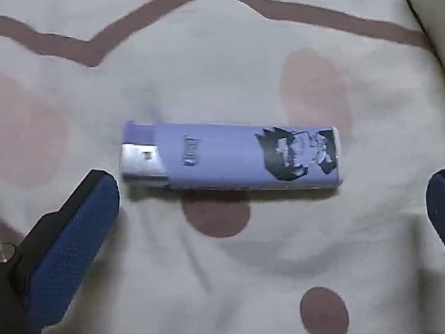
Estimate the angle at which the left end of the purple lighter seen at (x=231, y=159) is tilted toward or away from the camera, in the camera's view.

Toward the camera by 1°.

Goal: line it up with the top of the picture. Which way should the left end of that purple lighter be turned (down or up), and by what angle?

Turn it down by 2°.

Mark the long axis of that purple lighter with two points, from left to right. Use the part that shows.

(x=120, y=152) and (x=342, y=160)

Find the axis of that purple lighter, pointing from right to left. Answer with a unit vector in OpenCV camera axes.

(-1.00, -0.03, 0.01)

